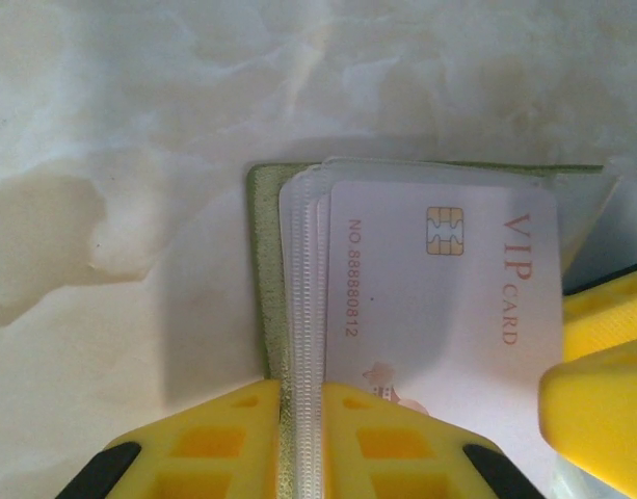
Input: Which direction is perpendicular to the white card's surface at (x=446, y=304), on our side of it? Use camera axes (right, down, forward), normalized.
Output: (0.16, -0.06, -0.99)
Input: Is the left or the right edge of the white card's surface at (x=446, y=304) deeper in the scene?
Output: Right
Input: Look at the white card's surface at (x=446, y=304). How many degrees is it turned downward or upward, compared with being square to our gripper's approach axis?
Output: Up by 29 degrees
